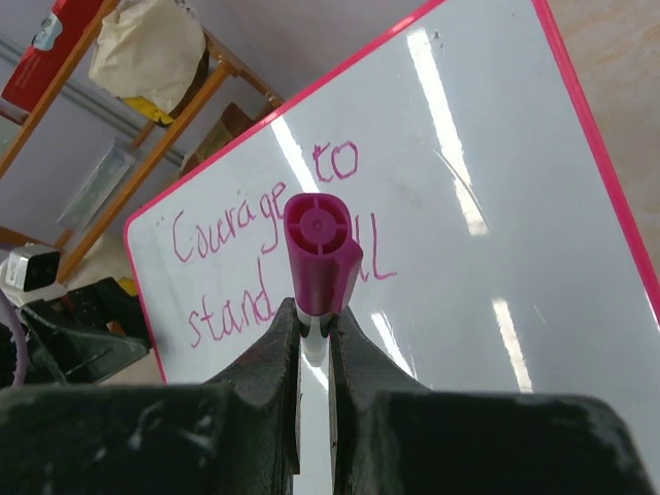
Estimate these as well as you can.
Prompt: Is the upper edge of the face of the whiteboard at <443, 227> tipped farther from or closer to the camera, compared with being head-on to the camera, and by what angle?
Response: Closer to the camera by 4 degrees

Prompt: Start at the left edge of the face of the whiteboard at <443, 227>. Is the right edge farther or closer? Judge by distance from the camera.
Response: Closer

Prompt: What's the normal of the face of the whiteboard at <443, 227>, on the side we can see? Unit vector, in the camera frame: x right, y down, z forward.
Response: (-0.54, 0.12, -0.84)

